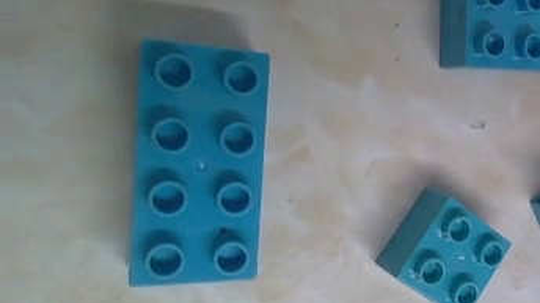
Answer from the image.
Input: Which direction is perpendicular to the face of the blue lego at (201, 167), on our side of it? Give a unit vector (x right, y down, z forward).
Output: x=0.21, y=0.12, z=-0.97
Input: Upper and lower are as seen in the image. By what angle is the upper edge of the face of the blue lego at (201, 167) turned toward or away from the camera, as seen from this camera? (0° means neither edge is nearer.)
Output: toward the camera by 8 degrees
